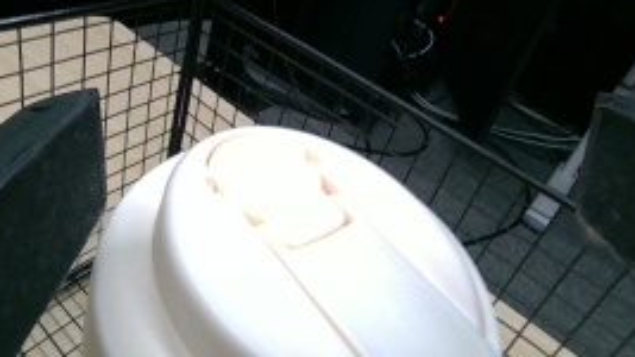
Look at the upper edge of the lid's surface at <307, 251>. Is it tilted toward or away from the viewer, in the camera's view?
away

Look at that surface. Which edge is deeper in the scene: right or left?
right

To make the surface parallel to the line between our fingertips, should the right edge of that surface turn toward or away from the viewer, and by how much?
turn it 12° toward the viewer

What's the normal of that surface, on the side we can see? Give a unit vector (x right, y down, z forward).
x=0.24, y=-0.74, z=-0.62

